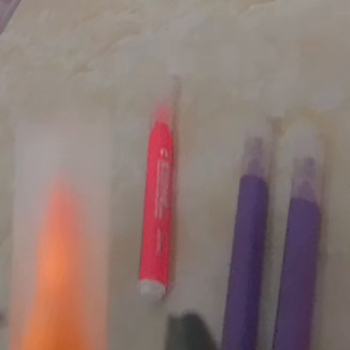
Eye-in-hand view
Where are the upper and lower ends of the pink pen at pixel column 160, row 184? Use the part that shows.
column 166, row 77 and column 153, row 300

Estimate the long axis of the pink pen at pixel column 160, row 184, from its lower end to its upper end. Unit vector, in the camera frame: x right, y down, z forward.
[0.05, -0.78, 0.62]

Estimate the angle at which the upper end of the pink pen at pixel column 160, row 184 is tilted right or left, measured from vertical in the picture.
3 degrees right

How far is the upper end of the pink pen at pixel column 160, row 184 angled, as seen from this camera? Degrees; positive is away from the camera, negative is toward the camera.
38

